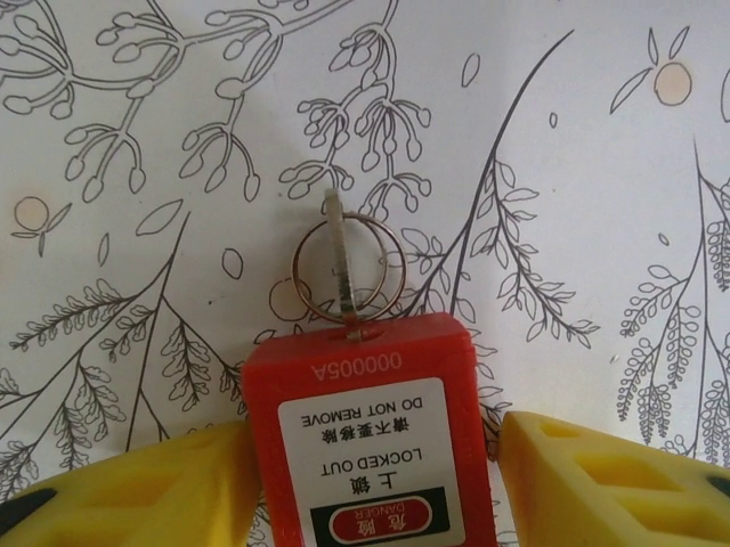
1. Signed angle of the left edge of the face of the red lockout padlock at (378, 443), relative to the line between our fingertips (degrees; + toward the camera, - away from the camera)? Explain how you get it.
Normal (right, down, forward): [0.01, 0.12, -0.99]
Line between the fingertips: [1.00, -0.02, -0.02]
Result: 2
